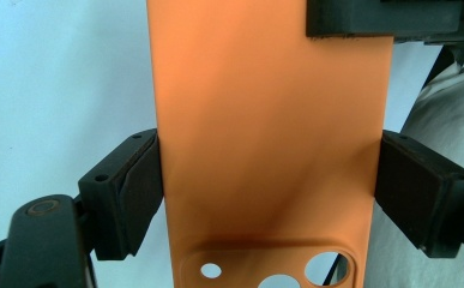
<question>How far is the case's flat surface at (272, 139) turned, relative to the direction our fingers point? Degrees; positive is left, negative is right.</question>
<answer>-2</answer>
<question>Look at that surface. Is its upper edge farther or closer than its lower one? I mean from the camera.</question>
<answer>Closer.</answer>
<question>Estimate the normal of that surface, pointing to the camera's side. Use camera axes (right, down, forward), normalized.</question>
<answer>(-0.03, 0.25, -0.97)</answer>
